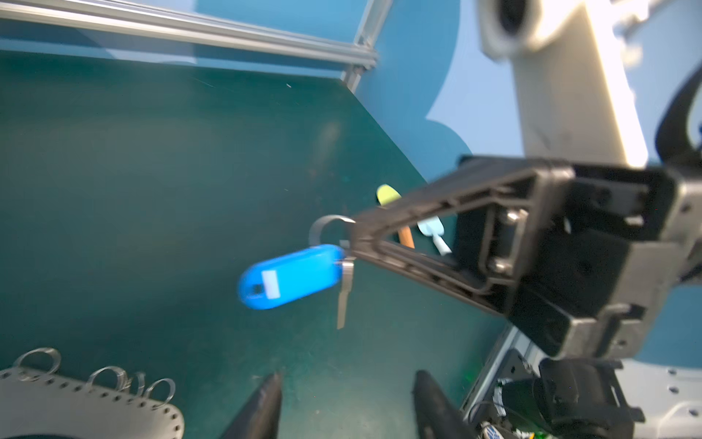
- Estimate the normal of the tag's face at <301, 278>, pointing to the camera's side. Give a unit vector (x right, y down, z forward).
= [0.36, 0.11, -0.93]
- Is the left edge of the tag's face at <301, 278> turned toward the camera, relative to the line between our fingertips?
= Yes.
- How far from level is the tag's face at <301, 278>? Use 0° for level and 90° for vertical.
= 42 degrees.
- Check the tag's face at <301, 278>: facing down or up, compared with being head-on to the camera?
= Down.
